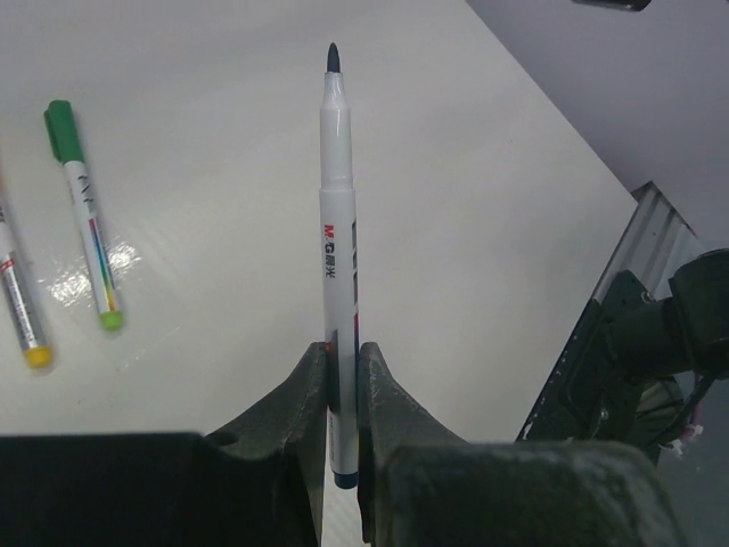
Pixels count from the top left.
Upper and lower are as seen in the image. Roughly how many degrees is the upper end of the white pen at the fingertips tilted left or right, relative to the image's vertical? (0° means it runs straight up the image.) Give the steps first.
Ends: upper [334, 43]; lower [344, 488]
Result: left by 1 degree
